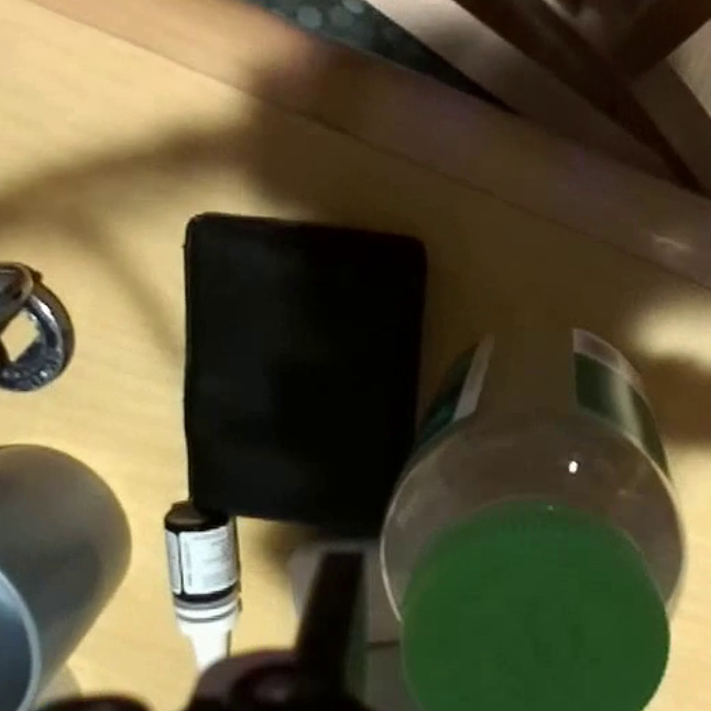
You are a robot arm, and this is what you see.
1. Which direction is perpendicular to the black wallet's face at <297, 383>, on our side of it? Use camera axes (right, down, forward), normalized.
x=-0.17, y=0.25, z=-0.95
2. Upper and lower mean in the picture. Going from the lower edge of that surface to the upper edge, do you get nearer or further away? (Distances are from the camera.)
nearer
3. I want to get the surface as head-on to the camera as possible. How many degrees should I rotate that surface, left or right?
turn it 13° right
